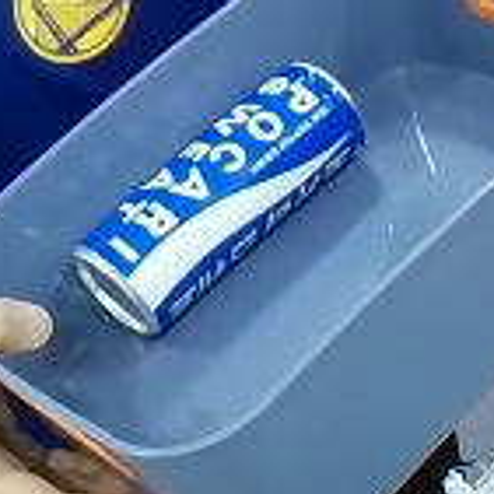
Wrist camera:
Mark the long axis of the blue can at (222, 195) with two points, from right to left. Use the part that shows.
(348, 93) and (100, 303)
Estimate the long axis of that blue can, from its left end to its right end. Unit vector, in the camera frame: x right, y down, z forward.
x=0.70, y=-0.63, z=0.34
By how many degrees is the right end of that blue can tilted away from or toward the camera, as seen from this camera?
21° away
